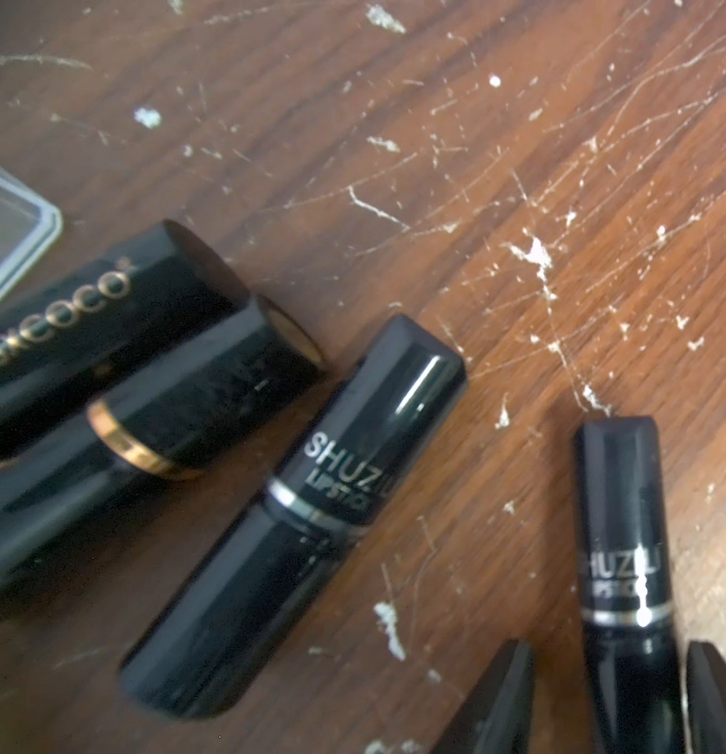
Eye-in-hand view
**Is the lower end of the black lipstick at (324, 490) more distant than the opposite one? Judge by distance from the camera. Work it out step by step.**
Ends: lower (154, 709); upper (442, 342)
Axis, upper to lower (right, down, forward): (-0.61, 0.79, 0.11)
Result: yes

